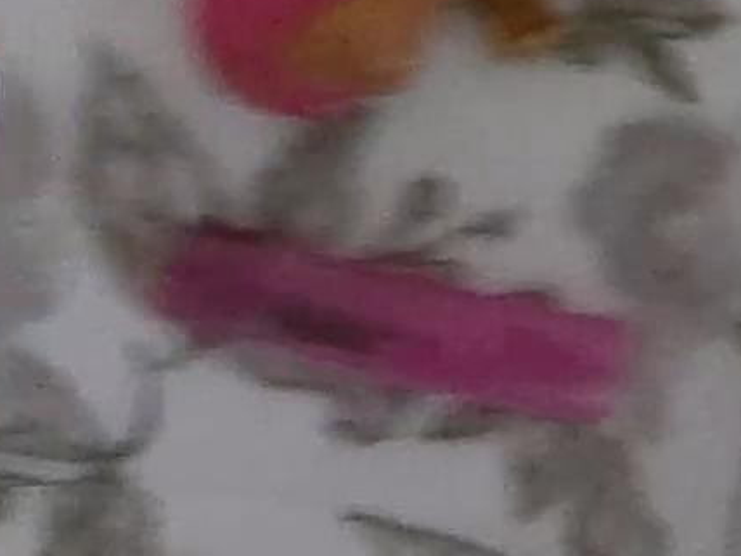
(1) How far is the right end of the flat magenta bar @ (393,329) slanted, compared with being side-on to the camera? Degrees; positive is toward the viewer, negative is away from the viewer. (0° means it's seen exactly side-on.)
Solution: -4
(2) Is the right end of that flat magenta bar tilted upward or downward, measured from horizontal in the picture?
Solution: down
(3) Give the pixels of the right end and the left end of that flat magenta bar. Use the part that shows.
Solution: (625,378) and (165,261)
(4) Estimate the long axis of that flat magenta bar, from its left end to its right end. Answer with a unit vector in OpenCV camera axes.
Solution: (0.96, 0.27, 0.03)
